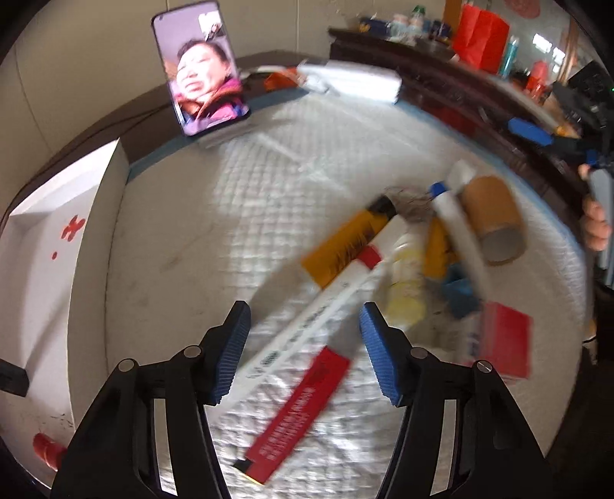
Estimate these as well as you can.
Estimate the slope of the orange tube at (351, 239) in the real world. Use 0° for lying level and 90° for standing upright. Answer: 1 degree
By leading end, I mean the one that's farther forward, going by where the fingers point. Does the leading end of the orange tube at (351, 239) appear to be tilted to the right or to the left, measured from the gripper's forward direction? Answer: right
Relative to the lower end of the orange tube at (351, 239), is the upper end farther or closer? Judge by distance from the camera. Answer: farther
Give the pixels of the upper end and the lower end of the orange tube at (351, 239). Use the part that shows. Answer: (390, 199) and (311, 279)
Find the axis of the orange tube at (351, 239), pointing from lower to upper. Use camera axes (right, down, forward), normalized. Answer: x=0.69, y=-0.62, z=0.38
